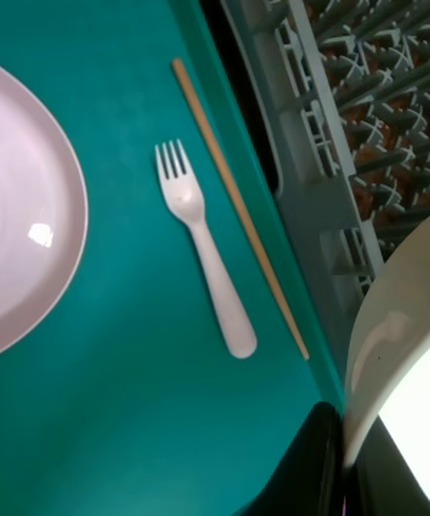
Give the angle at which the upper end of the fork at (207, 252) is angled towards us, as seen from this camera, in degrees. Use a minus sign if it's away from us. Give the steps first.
Ends: upper (164, 143); lower (247, 356)
Axis, lower to upper (right, down, forward): [-0.35, -0.93, -0.08]
Result: 4

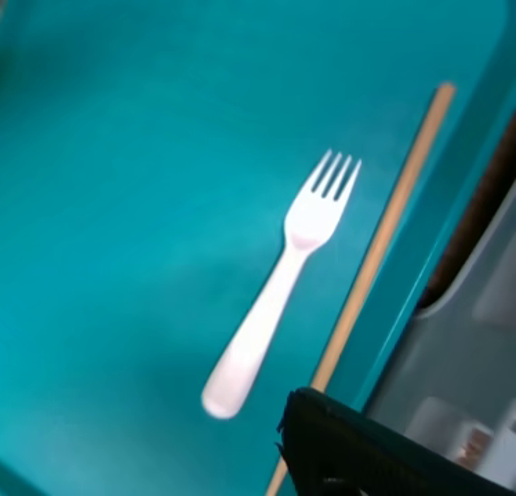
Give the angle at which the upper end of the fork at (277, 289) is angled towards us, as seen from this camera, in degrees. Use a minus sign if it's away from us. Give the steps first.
Ends: upper (344, 154); lower (213, 416)
Axis, lower to upper (right, down, forward): [0.42, -0.90, 0.09]
Result: -2

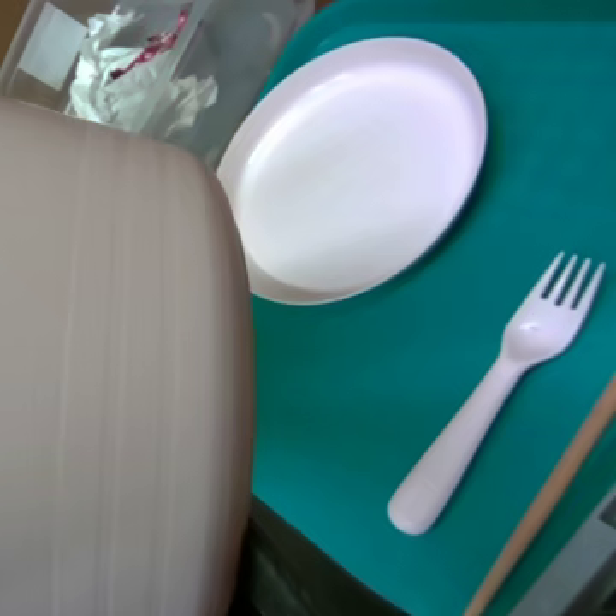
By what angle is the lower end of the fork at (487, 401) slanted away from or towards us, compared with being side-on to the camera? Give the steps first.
Ends: lower (398, 529); upper (587, 259)
Axis, upper to lower (right, down, forward): [-0.48, 0.88, 0.02]
Result: 1° away

